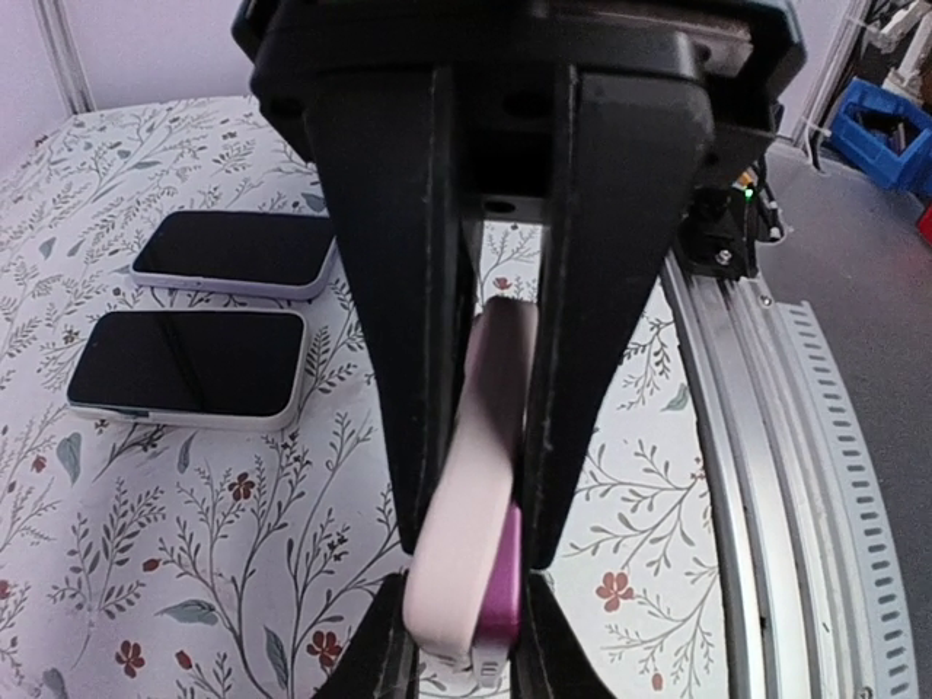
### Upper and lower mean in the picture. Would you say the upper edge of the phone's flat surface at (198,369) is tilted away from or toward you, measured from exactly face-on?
Away

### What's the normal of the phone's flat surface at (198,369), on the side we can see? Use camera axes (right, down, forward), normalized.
(0.09, -0.61, -0.79)

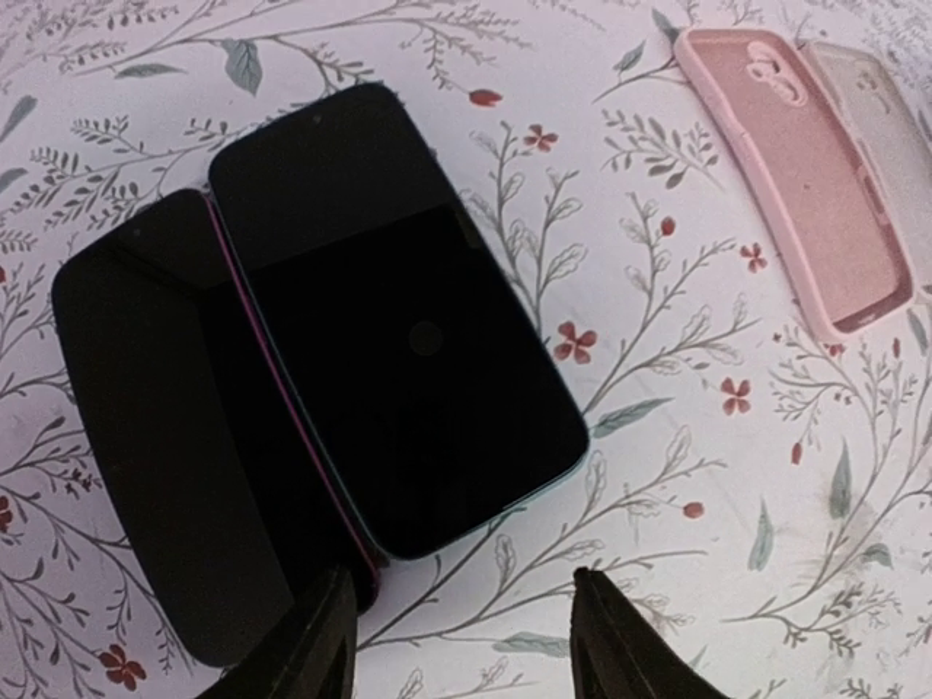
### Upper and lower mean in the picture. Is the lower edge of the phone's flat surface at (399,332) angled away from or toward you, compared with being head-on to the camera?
Toward

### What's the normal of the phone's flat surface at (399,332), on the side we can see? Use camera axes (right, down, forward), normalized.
(0.08, -0.16, -0.98)

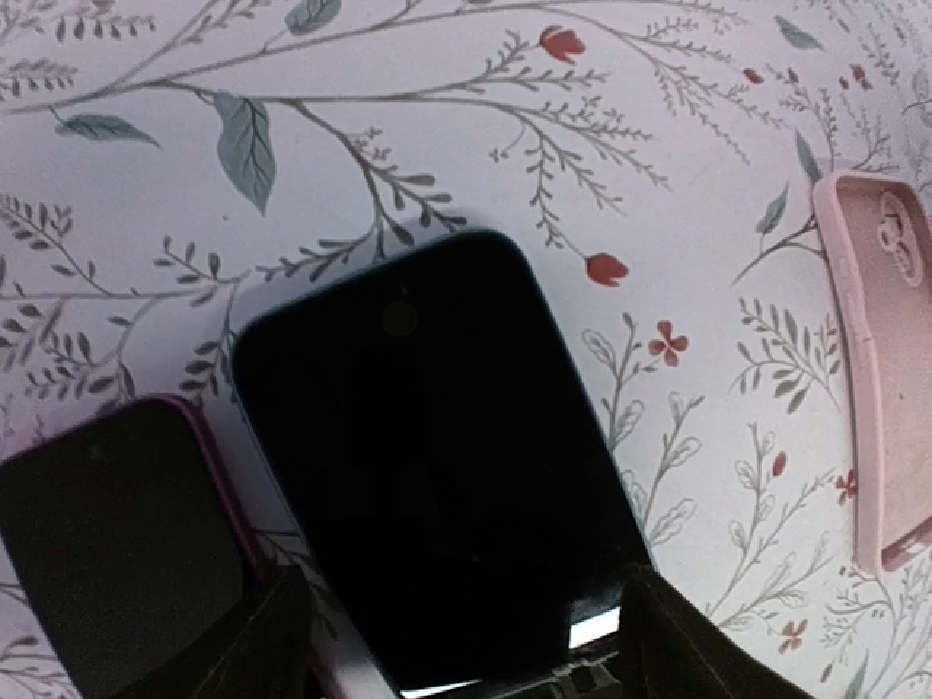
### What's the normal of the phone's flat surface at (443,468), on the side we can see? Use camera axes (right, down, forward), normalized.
(0.16, -0.08, -0.98)

